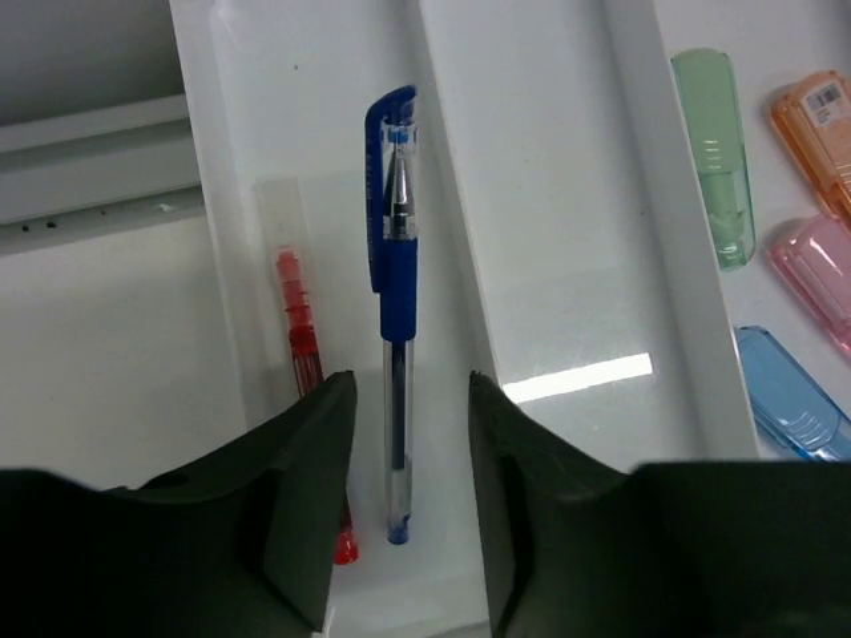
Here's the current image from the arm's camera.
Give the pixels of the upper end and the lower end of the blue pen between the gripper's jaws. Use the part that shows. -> column 389, row 86 and column 402, row 544
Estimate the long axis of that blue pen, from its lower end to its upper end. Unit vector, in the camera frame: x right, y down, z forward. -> (0.01, -0.84, -0.54)
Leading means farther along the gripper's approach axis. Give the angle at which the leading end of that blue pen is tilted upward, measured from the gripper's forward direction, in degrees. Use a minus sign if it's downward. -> 73
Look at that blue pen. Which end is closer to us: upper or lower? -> Upper
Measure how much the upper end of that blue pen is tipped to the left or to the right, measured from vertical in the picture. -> Left by 2°
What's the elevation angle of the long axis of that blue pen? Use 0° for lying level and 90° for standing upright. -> 35°
